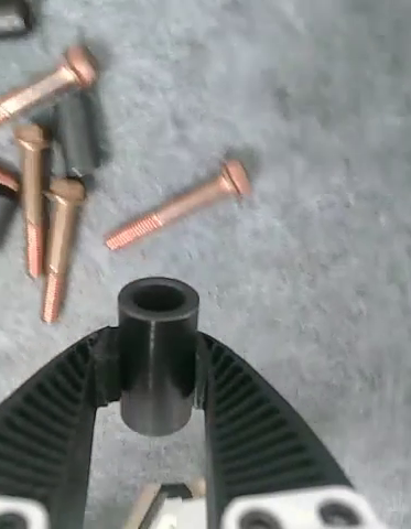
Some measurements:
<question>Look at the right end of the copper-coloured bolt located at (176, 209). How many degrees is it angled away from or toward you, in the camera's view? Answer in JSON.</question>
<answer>{"direction": "toward", "degrees": 11}</answer>
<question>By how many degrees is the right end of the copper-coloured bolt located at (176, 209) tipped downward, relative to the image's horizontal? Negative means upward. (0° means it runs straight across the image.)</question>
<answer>-27</answer>
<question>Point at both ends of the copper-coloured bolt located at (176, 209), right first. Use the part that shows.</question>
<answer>(246, 172) and (106, 245)</answer>
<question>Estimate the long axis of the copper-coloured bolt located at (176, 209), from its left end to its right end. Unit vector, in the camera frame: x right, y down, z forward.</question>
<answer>x=0.89, y=-0.43, z=-0.18</answer>
